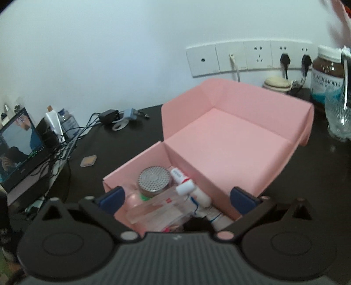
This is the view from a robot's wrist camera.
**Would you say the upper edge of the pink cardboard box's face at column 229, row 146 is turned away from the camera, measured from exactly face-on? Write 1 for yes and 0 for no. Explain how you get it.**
Normal (right, down, forward): [-0.32, -0.68, -0.66]
Result: 1

